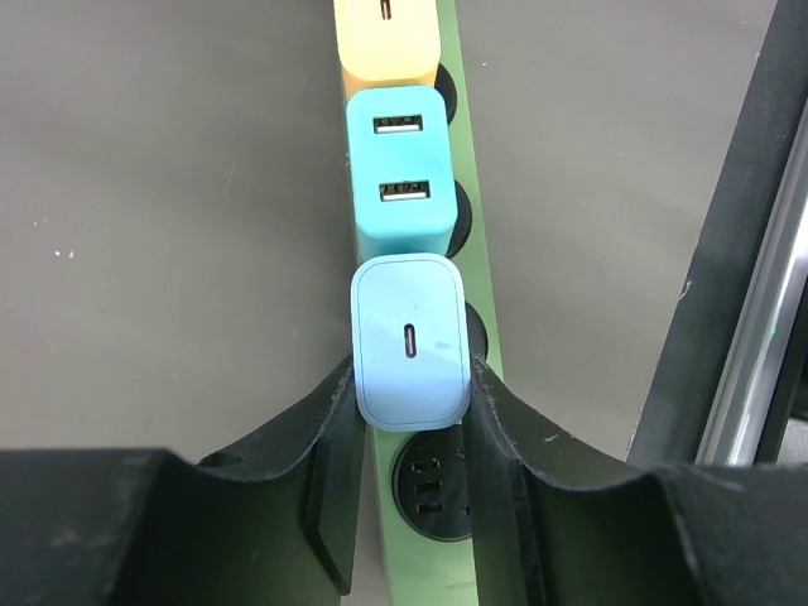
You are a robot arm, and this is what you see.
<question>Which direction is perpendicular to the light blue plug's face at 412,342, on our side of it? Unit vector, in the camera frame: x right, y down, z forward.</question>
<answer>[0.07, -0.11, -0.99]</answer>
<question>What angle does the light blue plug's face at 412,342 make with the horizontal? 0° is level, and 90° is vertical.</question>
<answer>1°</answer>
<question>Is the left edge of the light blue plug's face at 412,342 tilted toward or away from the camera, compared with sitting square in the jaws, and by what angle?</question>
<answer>toward by 6°</answer>
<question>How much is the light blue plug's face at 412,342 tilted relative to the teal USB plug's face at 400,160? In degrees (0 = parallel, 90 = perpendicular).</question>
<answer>1°</answer>
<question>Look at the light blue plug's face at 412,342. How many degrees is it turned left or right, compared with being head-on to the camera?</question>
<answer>right by 5°</answer>
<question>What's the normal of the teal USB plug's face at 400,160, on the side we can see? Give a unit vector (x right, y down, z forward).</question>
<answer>[0.06, -0.12, -0.99]</answer>
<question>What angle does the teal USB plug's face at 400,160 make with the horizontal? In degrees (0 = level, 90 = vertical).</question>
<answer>0°</answer>
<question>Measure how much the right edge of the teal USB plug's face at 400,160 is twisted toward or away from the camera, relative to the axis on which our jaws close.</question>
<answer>away by 5°</answer>
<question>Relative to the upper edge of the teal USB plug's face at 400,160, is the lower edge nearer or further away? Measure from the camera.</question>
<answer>nearer</answer>
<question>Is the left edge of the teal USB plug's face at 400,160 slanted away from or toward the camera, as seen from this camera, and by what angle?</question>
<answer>toward by 3°</answer>
